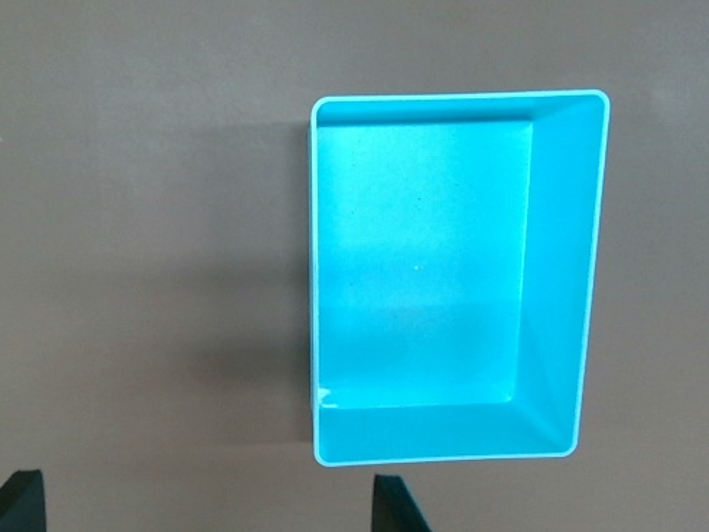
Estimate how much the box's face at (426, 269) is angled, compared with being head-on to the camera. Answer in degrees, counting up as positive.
-10
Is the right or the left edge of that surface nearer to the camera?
left
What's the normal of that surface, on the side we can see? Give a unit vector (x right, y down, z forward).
x=0.19, y=0.15, z=-0.97
